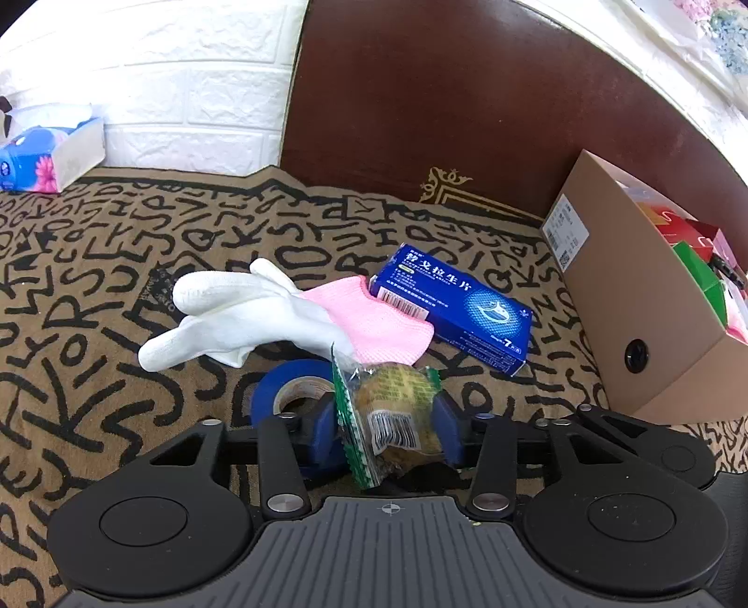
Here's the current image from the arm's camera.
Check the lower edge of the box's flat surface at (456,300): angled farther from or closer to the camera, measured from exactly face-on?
closer
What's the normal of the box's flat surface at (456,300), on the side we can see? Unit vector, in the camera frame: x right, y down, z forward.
[0.24, -0.67, -0.70]
